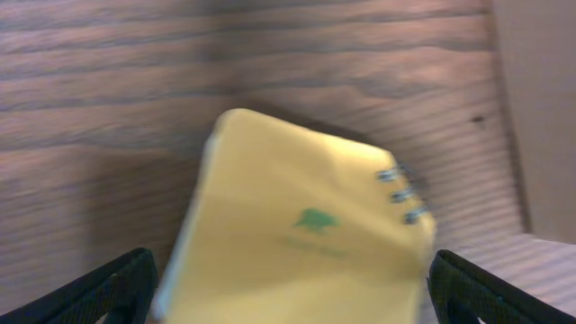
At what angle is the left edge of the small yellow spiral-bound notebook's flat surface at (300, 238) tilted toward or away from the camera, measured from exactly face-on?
toward the camera by 5°

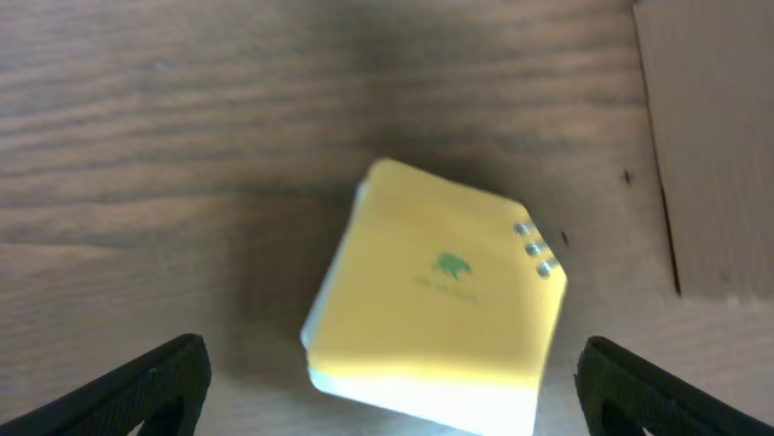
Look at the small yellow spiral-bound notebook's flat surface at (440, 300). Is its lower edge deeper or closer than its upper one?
closer

